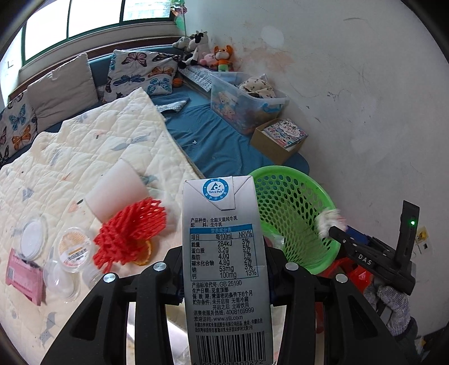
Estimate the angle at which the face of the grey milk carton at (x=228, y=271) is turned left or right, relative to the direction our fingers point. 3° left
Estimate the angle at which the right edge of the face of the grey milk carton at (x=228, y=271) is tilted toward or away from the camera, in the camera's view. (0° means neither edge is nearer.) 0°
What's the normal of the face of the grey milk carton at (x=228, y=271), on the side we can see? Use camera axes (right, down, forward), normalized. [-0.03, -0.46, -0.89]
